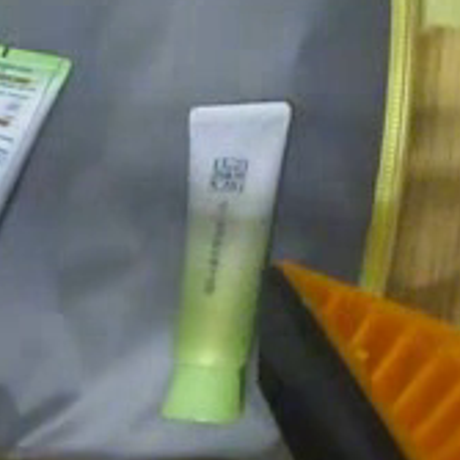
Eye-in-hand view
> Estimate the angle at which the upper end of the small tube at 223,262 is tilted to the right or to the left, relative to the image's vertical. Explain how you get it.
Ends: upper 241,100; lower 198,422
Result: Right by 8°.
